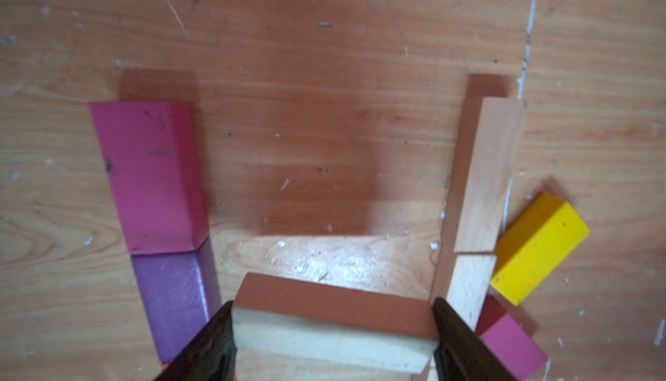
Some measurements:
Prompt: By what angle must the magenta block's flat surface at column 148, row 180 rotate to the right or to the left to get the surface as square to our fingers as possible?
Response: Turn it left by 8 deg

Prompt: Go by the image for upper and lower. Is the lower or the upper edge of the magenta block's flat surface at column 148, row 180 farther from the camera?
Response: Lower

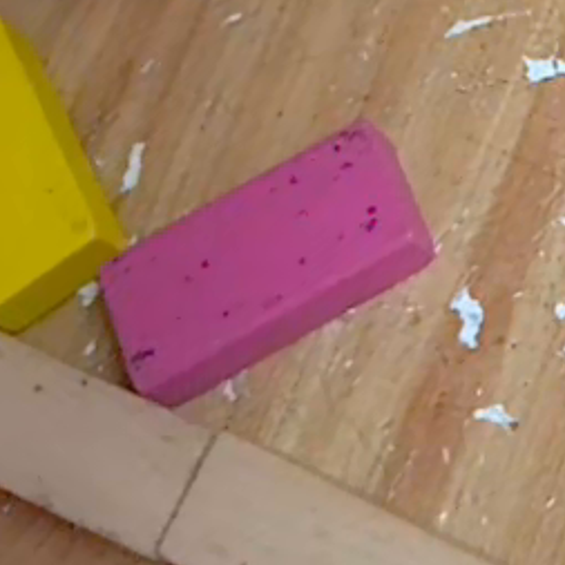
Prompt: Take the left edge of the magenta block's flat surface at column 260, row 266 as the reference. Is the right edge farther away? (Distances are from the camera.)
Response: No

